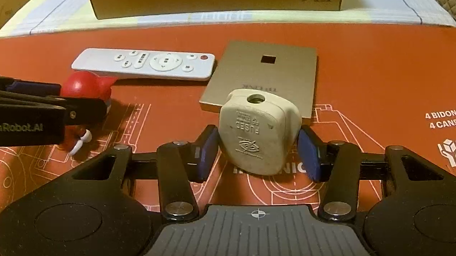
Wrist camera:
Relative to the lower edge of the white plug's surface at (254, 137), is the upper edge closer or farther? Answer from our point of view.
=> closer
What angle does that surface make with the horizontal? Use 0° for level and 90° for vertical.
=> 71 deg
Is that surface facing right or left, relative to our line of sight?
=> left
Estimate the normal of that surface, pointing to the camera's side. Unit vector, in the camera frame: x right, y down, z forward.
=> [-0.46, 0.50, -0.73]
